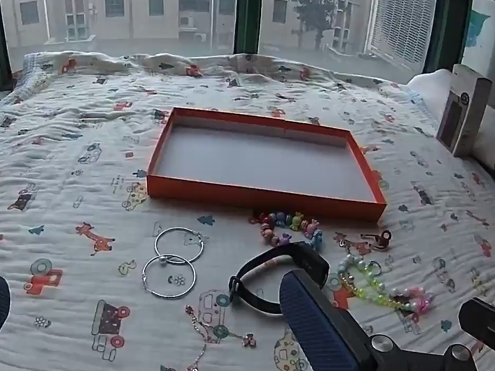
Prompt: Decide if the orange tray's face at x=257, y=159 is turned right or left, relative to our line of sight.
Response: right

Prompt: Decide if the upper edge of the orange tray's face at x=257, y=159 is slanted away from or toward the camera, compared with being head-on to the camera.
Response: away from the camera

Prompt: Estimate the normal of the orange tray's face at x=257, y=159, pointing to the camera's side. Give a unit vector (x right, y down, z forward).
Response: (0.16, -0.78, -0.61)

